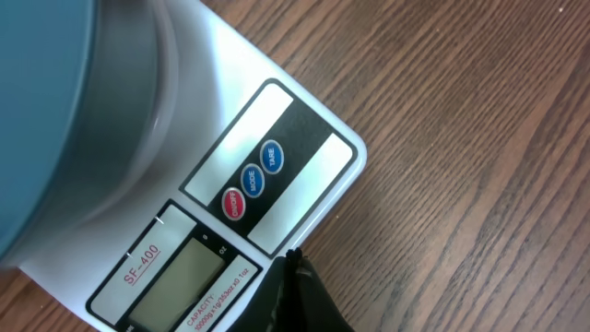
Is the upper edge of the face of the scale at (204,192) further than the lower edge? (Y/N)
N
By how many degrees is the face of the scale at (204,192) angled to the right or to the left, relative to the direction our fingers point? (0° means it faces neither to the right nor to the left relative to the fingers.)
Right by 4 degrees
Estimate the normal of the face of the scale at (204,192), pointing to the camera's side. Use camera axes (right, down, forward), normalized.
[0.05, 0.08, -1.00]
